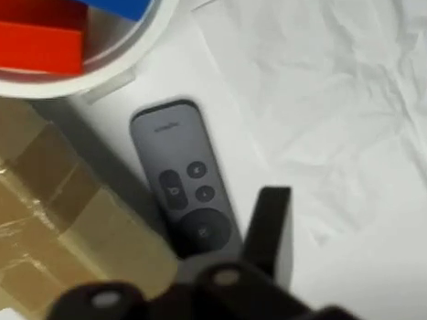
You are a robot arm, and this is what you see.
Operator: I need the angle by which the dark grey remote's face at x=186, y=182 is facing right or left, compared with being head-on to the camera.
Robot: right by 3 deg
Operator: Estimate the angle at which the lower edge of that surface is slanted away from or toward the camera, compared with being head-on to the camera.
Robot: away by 27 deg
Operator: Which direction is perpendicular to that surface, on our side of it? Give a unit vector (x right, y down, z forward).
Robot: (0.08, 0.43, -0.90)
